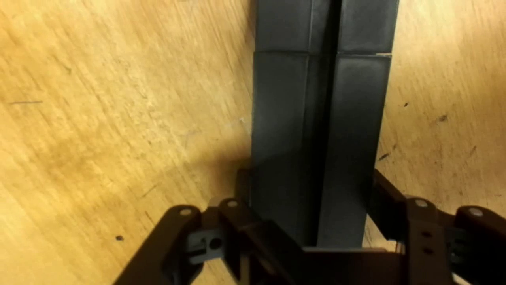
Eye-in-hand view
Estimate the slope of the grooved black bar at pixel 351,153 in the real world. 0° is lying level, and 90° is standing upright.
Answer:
0 degrees
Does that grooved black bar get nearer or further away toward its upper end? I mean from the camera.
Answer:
nearer
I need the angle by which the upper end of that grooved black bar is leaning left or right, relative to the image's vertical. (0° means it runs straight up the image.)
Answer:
right by 7 degrees
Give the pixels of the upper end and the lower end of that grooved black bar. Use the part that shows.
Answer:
364,55 and 339,251
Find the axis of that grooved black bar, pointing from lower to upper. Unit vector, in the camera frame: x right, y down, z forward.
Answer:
(0.02, -0.96, -0.29)
